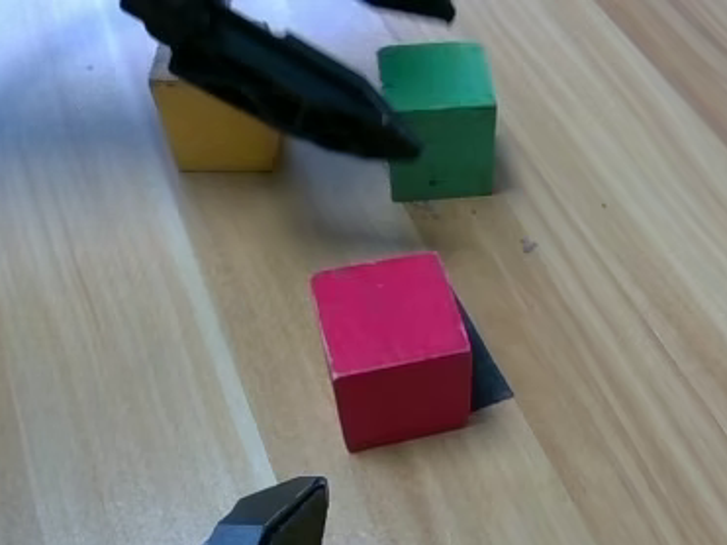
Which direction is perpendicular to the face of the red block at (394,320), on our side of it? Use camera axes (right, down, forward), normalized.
(-0.09, -0.67, -0.74)
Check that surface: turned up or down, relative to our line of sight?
Up
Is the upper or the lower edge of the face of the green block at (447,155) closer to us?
The upper edge
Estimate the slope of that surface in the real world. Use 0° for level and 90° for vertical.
90°
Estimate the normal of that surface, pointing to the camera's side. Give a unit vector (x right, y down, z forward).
(0.07, 0.71, -0.70)
